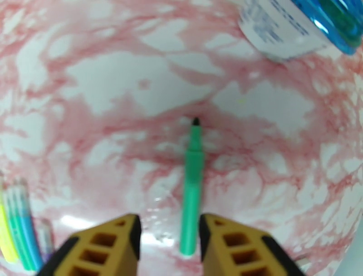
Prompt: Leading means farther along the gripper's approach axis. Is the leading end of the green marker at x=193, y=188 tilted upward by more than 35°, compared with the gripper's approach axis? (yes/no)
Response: Yes

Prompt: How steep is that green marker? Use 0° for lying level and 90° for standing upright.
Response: 3°

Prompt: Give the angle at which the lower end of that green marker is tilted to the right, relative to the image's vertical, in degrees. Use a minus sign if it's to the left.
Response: -4

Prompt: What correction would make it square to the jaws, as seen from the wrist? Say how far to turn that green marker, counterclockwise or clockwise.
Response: Turn it counterclockwise by 4°

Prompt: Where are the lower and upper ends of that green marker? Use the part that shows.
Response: x=186, y=255 and x=196, y=118

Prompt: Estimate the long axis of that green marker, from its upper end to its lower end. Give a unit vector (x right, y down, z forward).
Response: (-0.05, 1.00, -0.02)

